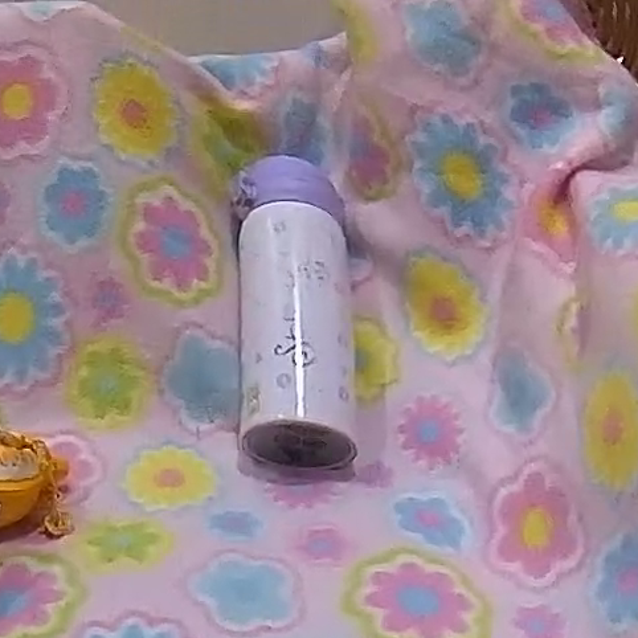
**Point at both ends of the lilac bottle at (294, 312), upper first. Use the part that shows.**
(281, 157) and (300, 469)

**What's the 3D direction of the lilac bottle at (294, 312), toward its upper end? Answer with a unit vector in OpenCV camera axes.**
x=-0.01, y=-0.84, z=0.54

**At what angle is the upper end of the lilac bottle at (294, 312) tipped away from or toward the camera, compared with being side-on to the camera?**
Away by 34°

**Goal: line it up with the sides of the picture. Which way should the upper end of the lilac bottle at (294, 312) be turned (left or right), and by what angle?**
Turn it right by 3°

